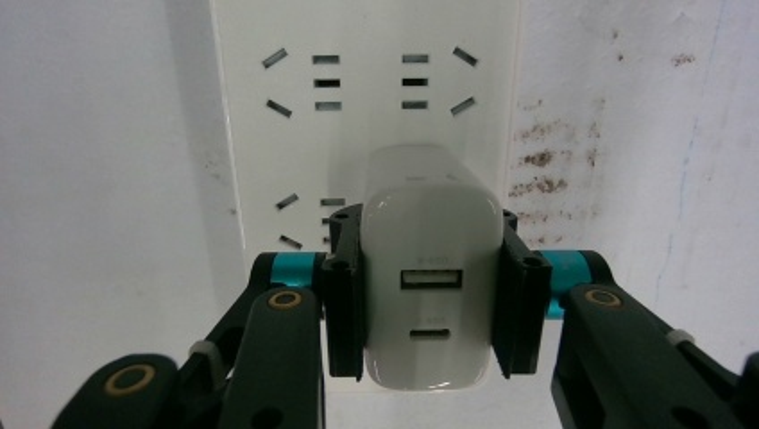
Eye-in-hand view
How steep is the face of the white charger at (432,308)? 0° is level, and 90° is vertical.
3 deg.
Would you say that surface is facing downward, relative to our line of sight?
Yes.
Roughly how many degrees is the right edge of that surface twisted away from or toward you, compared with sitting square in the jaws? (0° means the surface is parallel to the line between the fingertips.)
4 deg away.
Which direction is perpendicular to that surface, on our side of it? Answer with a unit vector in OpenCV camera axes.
(0.07, 0.30, -0.95)
